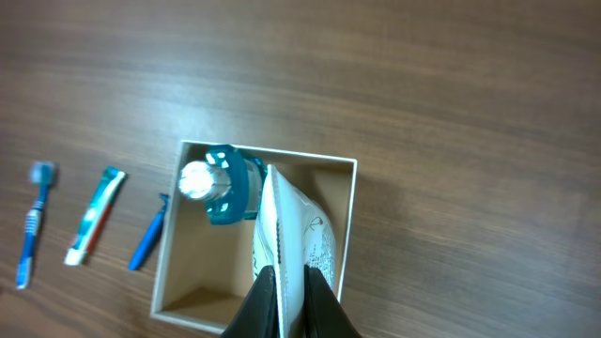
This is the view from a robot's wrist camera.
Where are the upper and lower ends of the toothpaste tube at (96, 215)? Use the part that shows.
(116, 168) and (73, 266)
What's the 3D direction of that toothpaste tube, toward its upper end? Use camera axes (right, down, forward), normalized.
x=0.37, y=-0.93, z=0.08
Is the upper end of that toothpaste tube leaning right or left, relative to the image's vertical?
right
